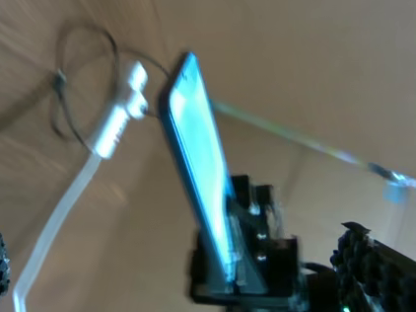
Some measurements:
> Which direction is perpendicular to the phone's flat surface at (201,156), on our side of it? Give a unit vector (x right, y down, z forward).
[0.96, -0.07, -0.28]
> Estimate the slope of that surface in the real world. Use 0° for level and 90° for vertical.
29°
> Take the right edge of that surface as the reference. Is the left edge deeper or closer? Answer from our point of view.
closer
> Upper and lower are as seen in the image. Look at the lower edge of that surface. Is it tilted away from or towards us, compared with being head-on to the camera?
towards us
